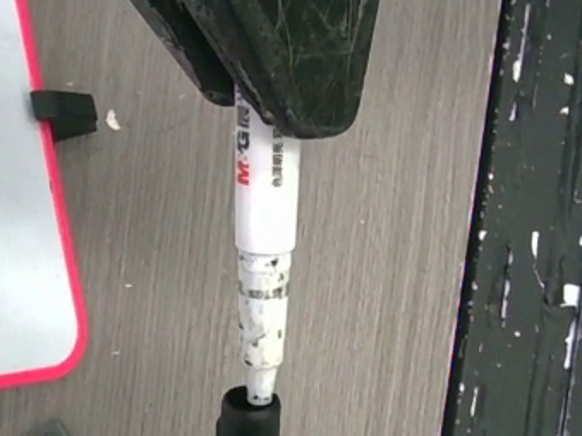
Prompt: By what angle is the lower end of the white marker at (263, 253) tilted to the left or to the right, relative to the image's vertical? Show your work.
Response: Ends: lower (261, 404); upper (265, 91)
Result: To the left by 1 degree.

